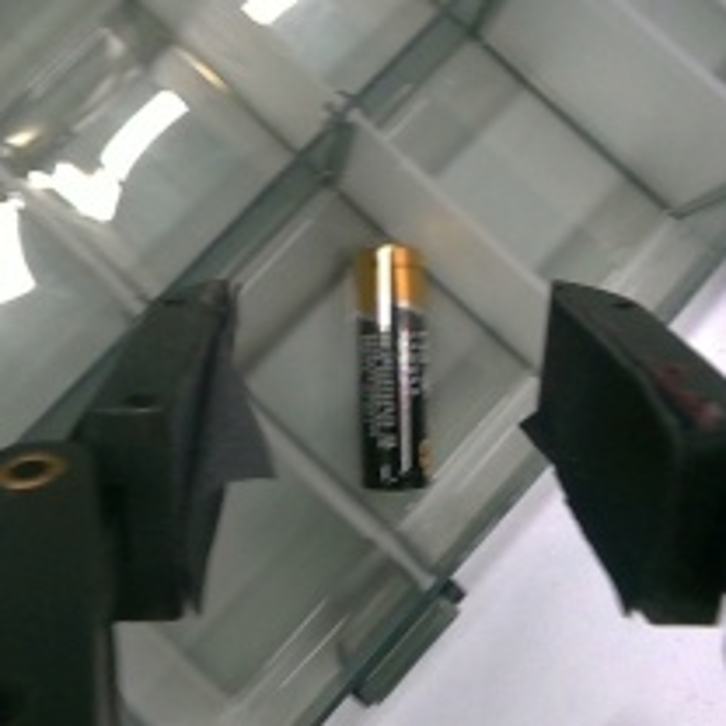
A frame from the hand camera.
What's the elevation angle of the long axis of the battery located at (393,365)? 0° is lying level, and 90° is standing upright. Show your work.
Ends: upper (391,245); lower (395,487)
Axis, lower to upper (right, down, forward): [-0.01, -1.00, 0.02]
Up: [0.12, -0.04, -0.99]
Result: 1°
